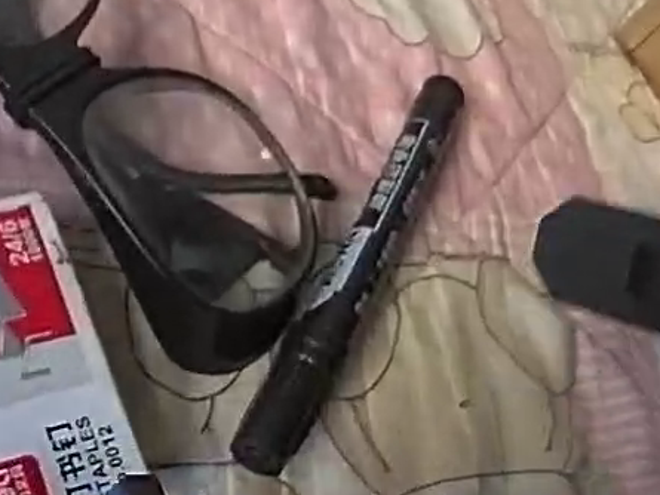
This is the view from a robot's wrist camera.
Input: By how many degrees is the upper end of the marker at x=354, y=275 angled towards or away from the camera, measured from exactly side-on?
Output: 40 degrees away.
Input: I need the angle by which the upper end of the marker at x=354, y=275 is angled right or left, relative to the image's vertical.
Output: 27 degrees right.
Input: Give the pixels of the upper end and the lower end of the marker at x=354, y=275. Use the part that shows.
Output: x=449, y=77 and x=246, y=468
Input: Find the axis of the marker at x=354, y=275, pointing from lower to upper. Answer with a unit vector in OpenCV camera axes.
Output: [0.38, -0.68, 0.62]
